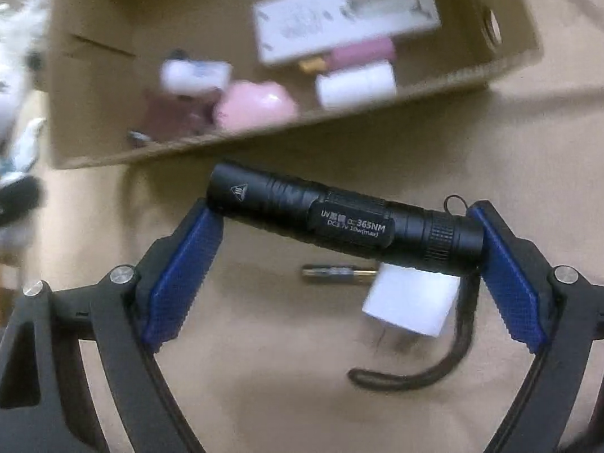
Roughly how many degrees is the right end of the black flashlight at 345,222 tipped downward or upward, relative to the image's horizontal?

14° downward

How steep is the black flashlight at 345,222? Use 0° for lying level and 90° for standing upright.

11°

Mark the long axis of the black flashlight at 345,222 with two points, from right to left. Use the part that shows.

483,250 and 209,181

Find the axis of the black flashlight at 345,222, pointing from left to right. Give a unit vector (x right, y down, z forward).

(0.95, 0.27, -0.18)

